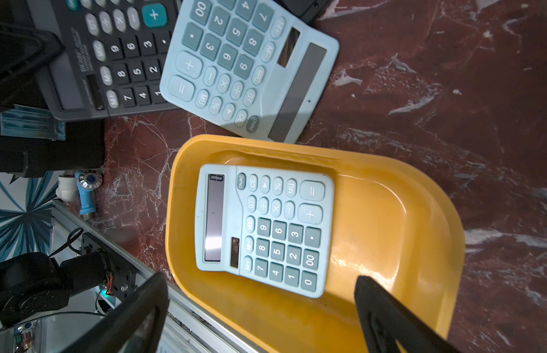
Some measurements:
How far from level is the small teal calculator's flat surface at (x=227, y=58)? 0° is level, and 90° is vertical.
44°.
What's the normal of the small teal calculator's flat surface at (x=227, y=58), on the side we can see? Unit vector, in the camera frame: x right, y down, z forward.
(0.26, 0.37, -0.89)
